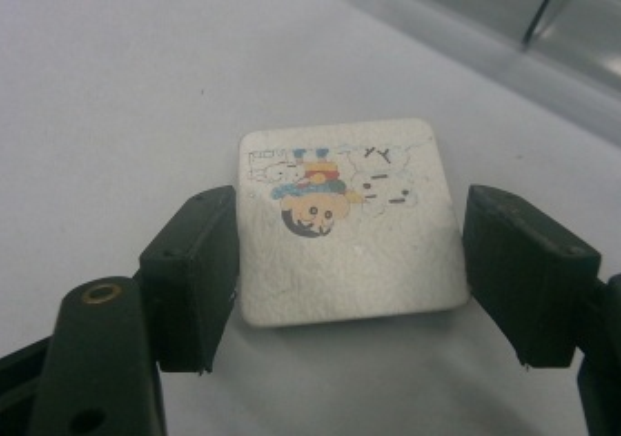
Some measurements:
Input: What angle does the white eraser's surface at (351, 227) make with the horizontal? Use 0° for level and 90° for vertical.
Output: 4 degrees
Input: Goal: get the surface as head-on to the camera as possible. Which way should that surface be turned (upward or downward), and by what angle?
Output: turn it 18 degrees down
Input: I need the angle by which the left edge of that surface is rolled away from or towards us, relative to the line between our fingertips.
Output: 3 degrees away
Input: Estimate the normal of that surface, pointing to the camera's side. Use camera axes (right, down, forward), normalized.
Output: (-0.07, -0.34, -0.94)
